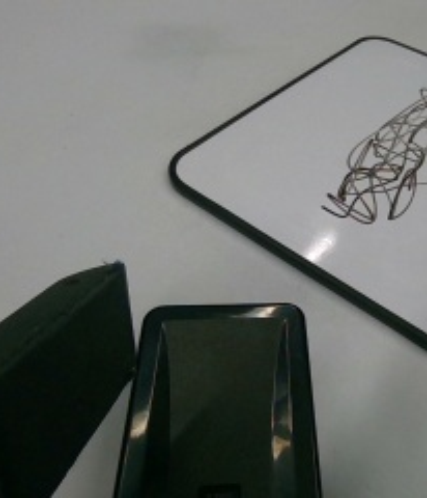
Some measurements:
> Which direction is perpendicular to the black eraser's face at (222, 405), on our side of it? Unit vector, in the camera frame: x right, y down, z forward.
[-0.10, -0.63, -0.77]
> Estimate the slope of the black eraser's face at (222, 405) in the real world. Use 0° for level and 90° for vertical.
2°
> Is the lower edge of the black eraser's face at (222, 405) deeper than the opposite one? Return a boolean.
False
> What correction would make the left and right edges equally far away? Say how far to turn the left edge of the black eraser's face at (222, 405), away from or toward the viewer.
Turn it toward the viewer by 6°
